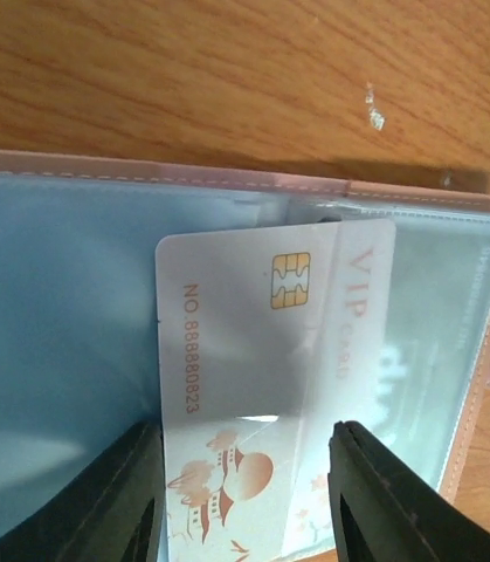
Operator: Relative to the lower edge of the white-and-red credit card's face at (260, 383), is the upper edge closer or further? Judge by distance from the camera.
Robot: closer
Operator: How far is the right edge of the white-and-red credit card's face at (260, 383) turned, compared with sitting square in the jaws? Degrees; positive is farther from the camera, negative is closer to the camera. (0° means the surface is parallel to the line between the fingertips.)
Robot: 27
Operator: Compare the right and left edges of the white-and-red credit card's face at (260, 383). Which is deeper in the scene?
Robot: the right edge
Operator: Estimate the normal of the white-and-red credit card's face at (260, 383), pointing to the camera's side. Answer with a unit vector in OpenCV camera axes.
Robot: [0.45, 0.28, -0.85]
